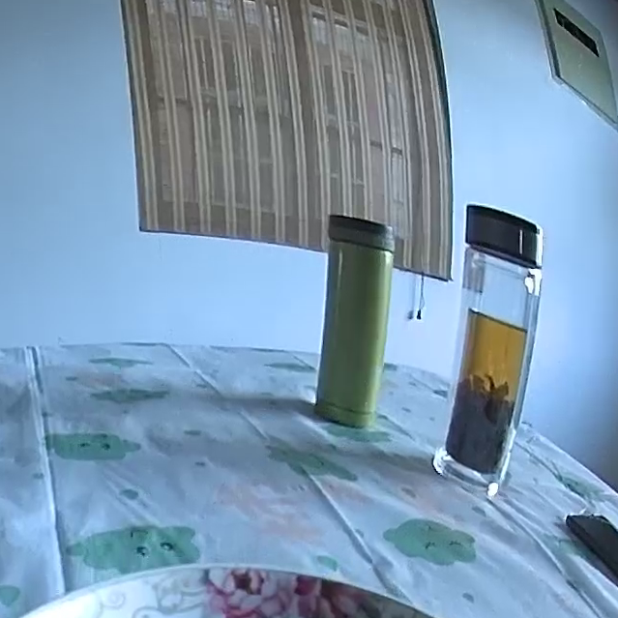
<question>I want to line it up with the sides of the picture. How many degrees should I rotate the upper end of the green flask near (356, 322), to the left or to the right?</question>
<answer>turn it 4 degrees to the left</answer>
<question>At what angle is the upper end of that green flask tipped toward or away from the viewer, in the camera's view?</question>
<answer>6 degrees toward the viewer</answer>
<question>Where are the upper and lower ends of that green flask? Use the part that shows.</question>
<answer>(360, 217) and (344, 426)</answer>
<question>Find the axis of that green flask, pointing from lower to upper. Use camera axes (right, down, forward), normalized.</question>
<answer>[0.11, -0.99, -0.09]</answer>
